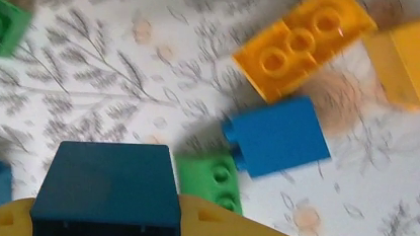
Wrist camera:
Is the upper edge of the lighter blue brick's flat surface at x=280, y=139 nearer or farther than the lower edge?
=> nearer
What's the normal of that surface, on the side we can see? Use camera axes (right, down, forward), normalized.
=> x=0.06, y=0.13, z=-0.99
